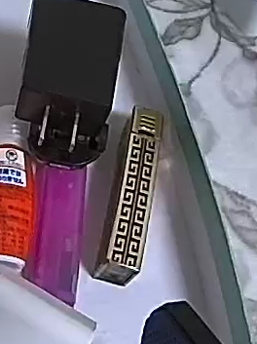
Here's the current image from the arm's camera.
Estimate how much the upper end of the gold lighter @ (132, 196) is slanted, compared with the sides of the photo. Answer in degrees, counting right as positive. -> 11
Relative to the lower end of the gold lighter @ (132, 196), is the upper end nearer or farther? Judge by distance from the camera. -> farther
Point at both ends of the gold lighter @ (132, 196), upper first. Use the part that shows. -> (147, 108) and (114, 284)
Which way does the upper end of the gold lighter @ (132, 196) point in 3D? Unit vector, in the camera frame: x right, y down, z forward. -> (0.15, -0.83, 0.53)
